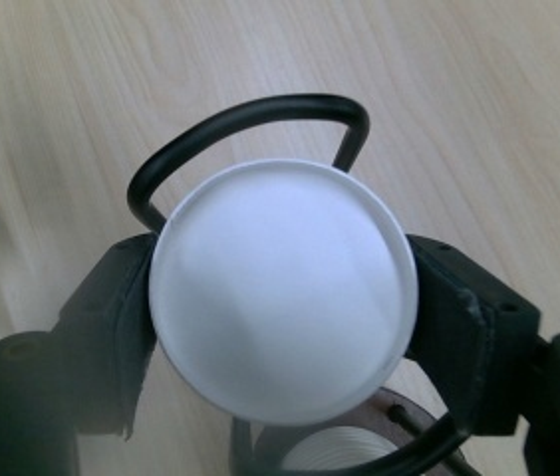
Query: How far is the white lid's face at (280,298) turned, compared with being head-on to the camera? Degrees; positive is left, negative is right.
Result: -4
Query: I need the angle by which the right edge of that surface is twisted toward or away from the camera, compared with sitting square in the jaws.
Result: toward the camera by 2 deg
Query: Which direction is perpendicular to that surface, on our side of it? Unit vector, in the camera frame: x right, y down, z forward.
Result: (0.07, -0.16, -0.98)
